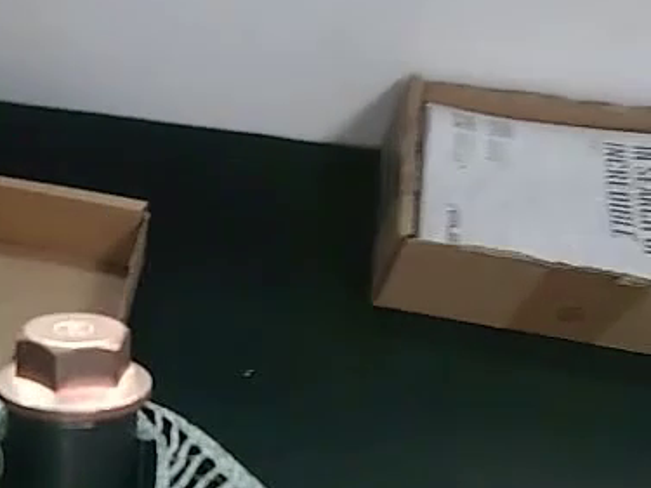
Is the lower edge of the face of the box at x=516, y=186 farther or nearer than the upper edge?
Nearer.
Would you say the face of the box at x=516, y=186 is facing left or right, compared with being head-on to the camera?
Right.
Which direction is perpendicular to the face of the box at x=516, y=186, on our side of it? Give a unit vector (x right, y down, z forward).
x=0.23, y=-0.68, z=-0.69
